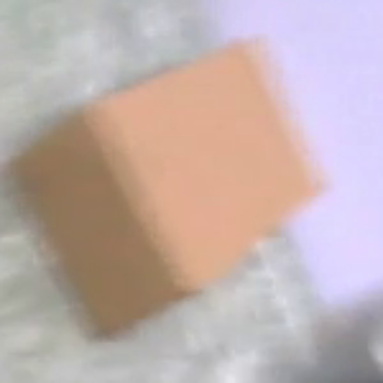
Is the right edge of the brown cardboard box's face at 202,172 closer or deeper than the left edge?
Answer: Deeper.
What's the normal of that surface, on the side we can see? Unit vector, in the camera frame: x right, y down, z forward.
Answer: x=0.80, y=-0.43, z=-0.42
